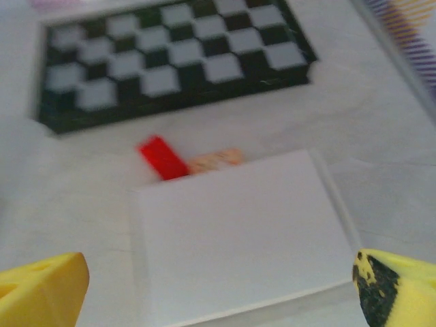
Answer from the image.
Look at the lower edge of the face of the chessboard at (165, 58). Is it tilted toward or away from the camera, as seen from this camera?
toward

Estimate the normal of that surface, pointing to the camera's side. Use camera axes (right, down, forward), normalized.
(-0.06, -0.45, -0.89)

